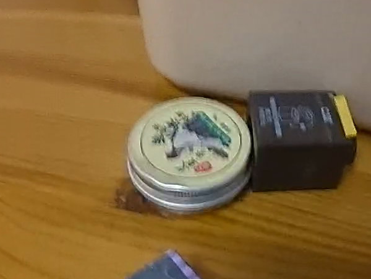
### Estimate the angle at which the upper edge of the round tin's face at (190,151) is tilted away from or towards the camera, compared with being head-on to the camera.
40 degrees away from the camera

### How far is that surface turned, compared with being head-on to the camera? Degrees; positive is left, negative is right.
2

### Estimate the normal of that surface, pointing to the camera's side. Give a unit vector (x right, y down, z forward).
(-0.03, -0.67, -0.74)

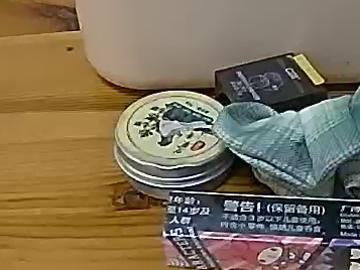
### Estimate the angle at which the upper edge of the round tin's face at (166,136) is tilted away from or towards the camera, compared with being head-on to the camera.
49 degrees away from the camera

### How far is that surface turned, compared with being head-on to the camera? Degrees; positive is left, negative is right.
5

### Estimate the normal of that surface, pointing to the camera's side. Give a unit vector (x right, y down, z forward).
(-0.04, -0.75, -0.66)

